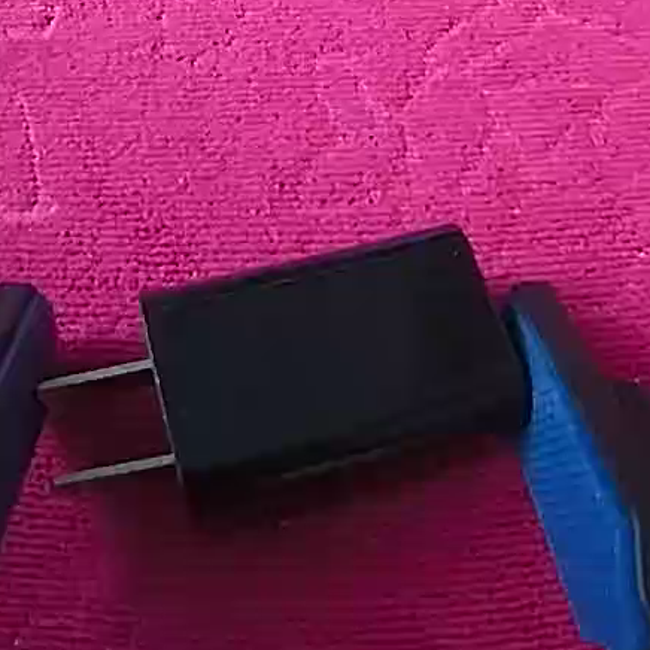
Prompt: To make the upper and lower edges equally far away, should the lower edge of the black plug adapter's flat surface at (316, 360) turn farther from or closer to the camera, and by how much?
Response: turn it farther from the camera by 19 degrees

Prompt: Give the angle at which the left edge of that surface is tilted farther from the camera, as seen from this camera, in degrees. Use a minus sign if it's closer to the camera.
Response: -1

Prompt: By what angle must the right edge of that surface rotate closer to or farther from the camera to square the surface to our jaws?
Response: turn it farther from the camera by 2 degrees

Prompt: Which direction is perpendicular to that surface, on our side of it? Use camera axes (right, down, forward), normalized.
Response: (0.02, -0.37, -0.93)

